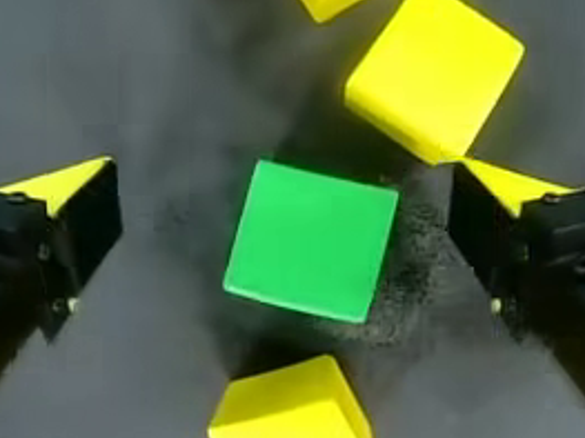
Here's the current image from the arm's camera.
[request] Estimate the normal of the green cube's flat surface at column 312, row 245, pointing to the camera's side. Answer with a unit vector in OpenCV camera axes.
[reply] [-0.09, 0.01, -1.00]
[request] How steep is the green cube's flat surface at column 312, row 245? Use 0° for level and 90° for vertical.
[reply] 4°
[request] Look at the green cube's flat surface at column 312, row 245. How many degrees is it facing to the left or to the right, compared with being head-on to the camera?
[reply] to the left by 3°
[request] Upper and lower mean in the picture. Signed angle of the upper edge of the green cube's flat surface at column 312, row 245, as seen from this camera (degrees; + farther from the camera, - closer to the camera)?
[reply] -4
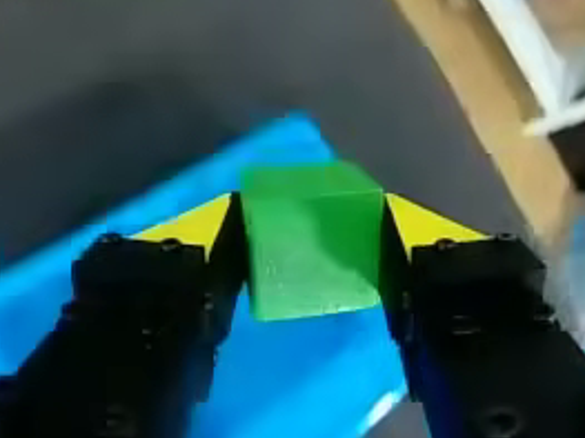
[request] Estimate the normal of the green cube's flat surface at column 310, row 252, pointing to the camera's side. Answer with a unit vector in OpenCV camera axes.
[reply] [0.10, 0.27, -0.96]
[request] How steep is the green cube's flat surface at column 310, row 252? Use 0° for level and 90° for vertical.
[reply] 24°
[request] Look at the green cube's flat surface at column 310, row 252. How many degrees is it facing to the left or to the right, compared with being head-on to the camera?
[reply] to the right by 8°
